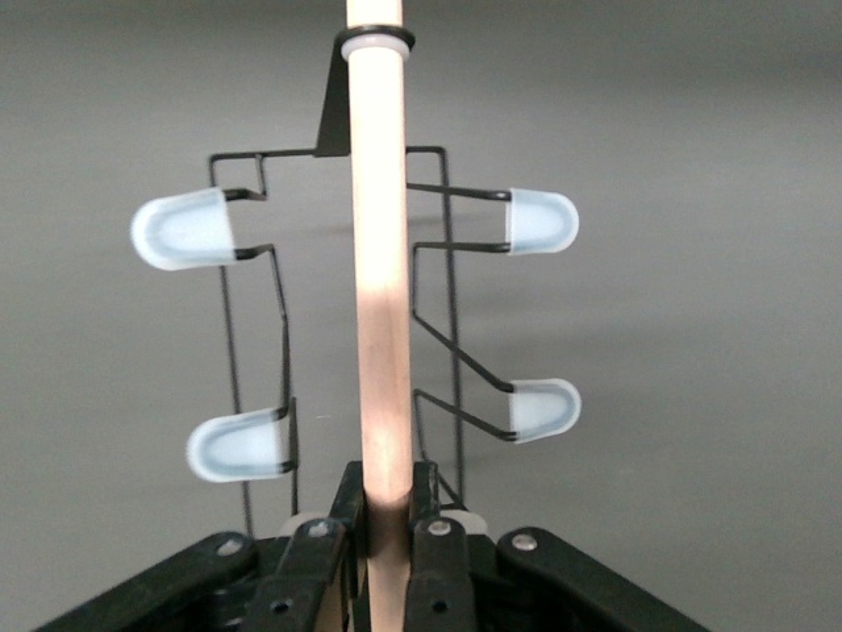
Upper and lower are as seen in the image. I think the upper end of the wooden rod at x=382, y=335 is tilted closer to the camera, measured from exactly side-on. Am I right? yep
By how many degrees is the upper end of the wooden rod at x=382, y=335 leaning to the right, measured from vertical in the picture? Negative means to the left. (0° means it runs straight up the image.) -2
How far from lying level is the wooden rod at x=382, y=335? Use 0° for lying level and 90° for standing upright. 1 deg
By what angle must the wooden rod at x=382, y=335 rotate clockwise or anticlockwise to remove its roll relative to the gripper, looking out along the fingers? 0 deg
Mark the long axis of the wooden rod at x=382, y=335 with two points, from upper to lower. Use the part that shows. x=375, y=46 and x=391, y=631
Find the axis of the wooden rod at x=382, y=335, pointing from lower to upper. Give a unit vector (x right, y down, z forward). [-0.02, -0.99, -0.12]
